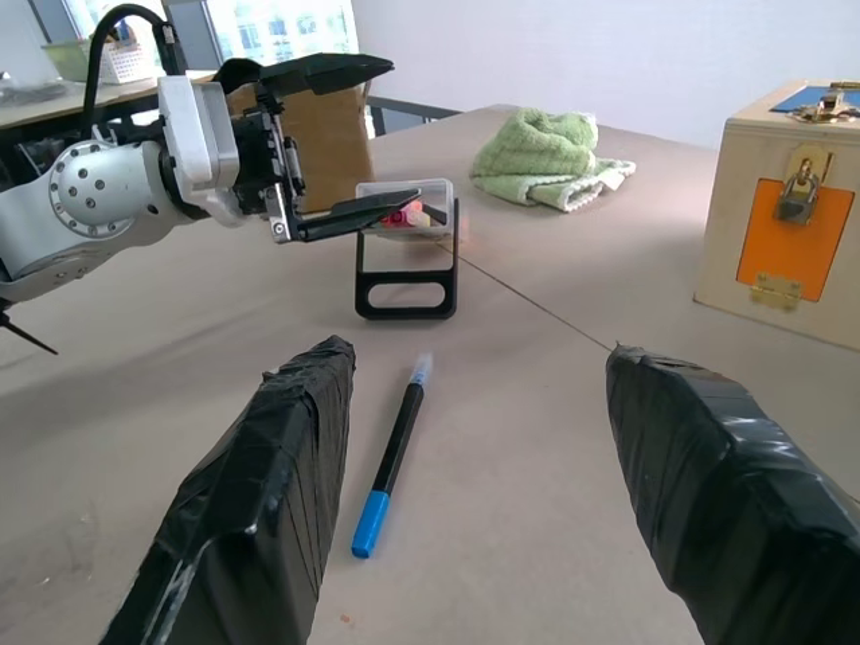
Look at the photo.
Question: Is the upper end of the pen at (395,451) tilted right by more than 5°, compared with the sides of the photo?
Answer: yes

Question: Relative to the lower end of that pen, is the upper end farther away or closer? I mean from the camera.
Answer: farther away

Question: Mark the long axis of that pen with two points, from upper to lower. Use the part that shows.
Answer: (427,353) and (360,558)

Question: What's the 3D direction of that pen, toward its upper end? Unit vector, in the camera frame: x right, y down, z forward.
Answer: [0.19, -0.55, 0.81]

